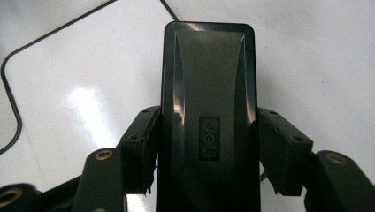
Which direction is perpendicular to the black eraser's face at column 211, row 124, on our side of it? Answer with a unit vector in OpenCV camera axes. [0.01, -0.15, -0.99]
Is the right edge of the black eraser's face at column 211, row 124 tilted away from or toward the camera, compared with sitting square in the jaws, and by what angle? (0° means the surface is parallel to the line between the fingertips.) 0°.
